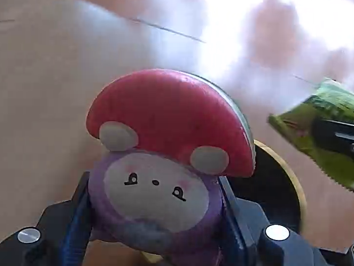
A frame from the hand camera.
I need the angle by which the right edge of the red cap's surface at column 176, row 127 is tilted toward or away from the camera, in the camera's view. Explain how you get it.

Normal (right, down, forward): x=-0.10, y=0.35, z=-0.93
Result: toward the camera by 6 degrees

